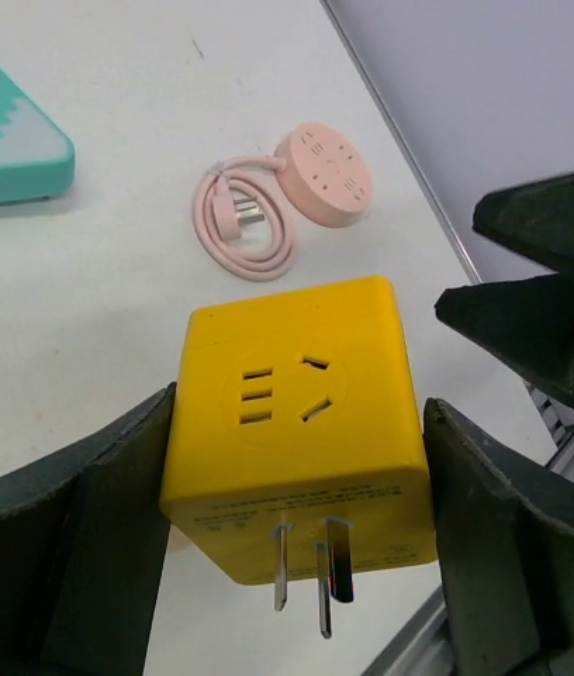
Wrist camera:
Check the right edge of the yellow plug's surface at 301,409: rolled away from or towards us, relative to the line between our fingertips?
towards
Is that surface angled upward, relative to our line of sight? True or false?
true
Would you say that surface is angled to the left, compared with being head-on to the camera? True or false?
true
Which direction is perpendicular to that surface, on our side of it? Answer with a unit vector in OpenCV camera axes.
x=-0.23, y=-0.64, z=-0.73
